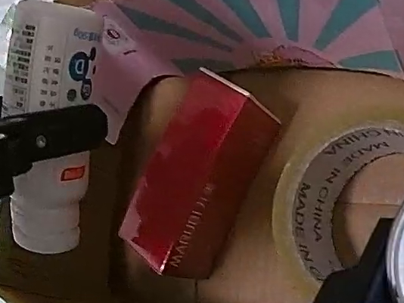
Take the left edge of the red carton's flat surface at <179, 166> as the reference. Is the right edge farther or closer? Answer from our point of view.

Closer

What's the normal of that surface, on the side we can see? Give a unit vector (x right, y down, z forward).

(-0.58, -0.27, -0.77)

